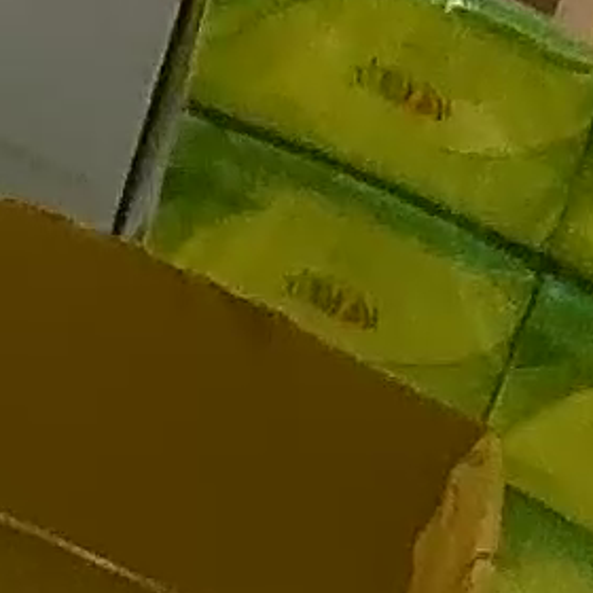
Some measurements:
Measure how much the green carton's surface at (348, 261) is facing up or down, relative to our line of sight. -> Down by 5 deg.
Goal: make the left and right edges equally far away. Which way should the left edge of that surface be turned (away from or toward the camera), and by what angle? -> Turn it toward the camera by 5 deg.
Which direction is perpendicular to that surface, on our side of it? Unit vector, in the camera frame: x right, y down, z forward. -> [-0.11, 0.12, -0.99]
